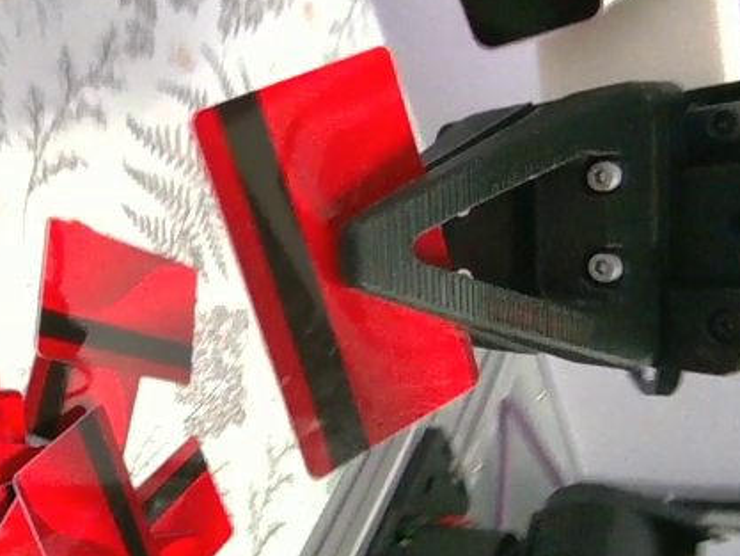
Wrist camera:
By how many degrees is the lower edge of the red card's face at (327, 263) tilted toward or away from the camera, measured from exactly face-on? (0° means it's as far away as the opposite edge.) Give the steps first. Normal (right, down, forward): (0.58, -0.01, -0.82)
Result: 2° toward
